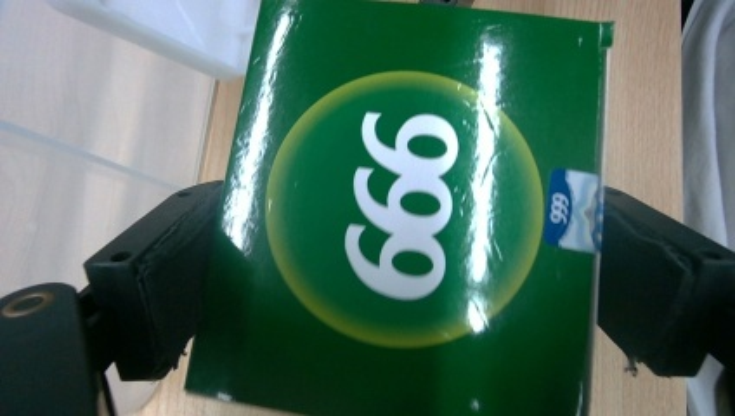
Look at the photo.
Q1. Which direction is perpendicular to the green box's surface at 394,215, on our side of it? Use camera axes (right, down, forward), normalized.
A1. x=-0.07, y=-0.09, z=-0.99

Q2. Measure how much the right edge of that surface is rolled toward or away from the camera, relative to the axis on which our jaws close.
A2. toward by 4°

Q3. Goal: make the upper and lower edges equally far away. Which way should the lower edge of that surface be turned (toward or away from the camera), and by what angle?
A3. turn it away from the camera by 4°

